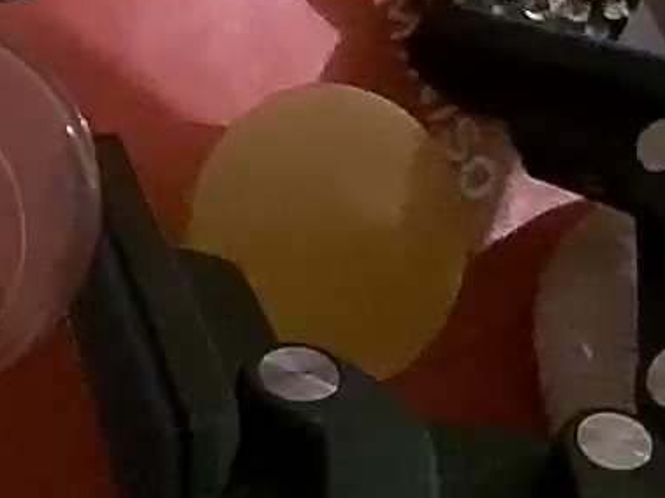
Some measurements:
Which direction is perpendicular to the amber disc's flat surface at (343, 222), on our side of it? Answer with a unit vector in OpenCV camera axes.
[0.46, -0.10, -0.88]

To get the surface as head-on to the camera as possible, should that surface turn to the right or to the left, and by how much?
Turn it 28 deg left.

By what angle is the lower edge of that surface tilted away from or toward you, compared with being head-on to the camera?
8 deg toward.

